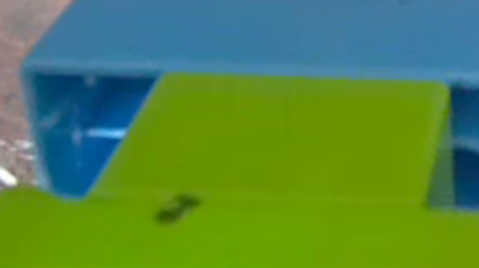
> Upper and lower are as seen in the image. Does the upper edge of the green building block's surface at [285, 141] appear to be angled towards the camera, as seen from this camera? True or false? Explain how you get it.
Normal (right, down, forward): (-0.13, -0.78, -0.61)
Result: false
